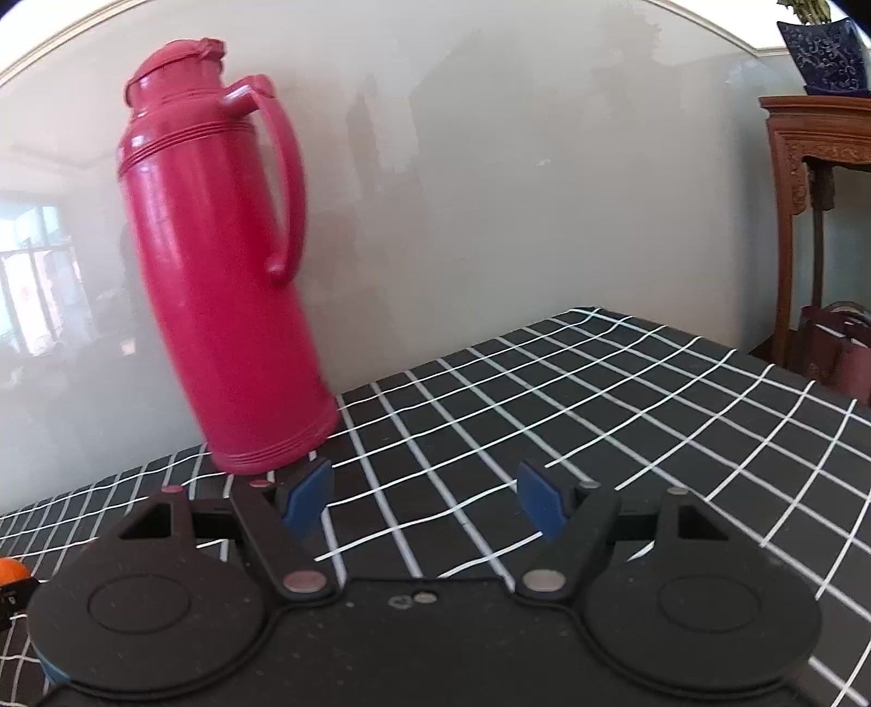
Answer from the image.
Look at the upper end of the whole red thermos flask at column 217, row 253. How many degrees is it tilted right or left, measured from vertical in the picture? 11 degrees left
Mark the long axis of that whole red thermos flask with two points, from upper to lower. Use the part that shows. column 194, row 37 and column 279, row 466
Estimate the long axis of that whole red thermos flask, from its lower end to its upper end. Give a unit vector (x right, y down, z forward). [-0.15, -0.94, -0.31]
